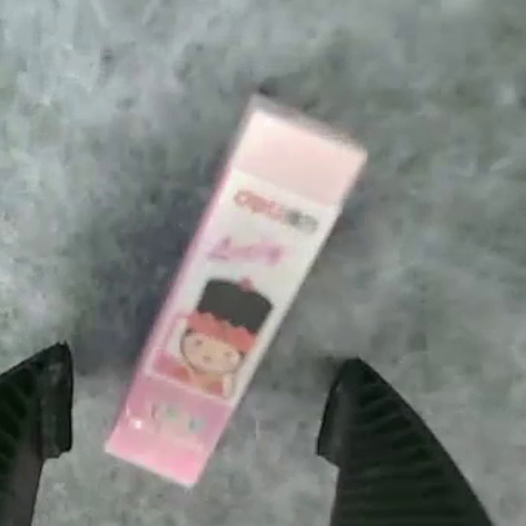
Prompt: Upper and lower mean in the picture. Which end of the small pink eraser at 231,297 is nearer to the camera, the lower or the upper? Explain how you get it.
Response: Ends: lower 145,472; upper 318,121
Axis, upper to lower (right, down, forward): x=-0.42, y=0.85, z=0.32
Result: Upper

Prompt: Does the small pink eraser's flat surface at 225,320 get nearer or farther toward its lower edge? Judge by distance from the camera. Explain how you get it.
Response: Normal (right, down, forward): x=0.08, y=0.39, z=-0.92
Result: Farther

